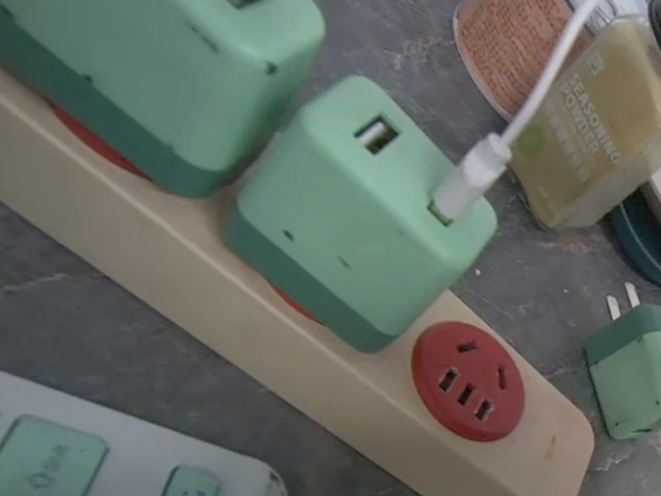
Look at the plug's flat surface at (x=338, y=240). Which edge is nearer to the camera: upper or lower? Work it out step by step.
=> Normal (right, down, forward): (-0.52, 0.50, -0.69)
Result: The upper edge
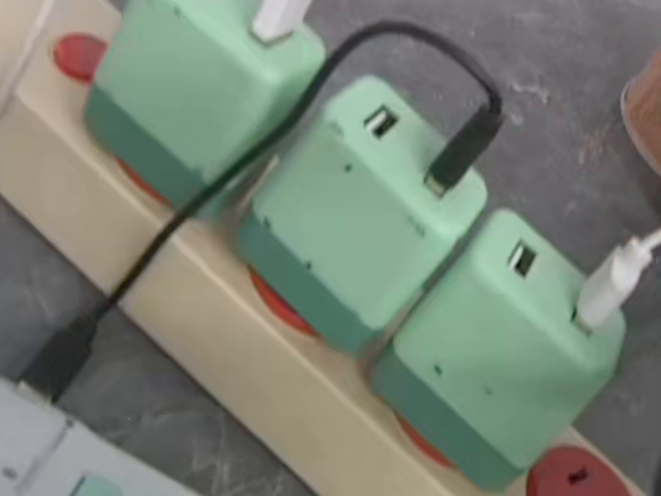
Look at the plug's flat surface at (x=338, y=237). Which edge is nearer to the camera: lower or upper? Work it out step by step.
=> Normal (right, down, forward): (-0.48, 0.46, -0.75)
Result: The upper edge
